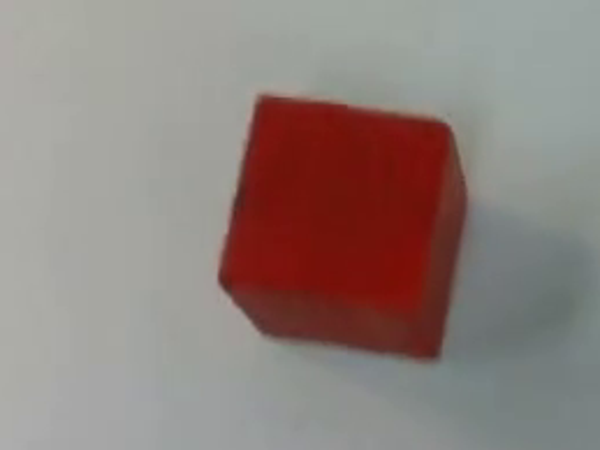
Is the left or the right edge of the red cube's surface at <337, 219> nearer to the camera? the right edge
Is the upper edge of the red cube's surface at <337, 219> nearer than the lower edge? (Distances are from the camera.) no
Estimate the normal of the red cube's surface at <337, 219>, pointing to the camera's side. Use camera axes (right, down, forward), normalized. [-0.17, -0.35, -0.92]
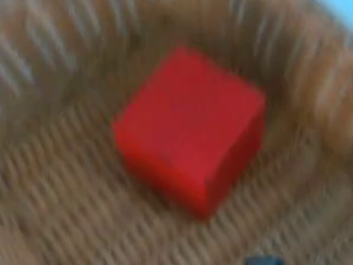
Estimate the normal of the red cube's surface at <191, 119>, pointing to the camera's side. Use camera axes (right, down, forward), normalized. [-0.13, -0.38, -0.92]
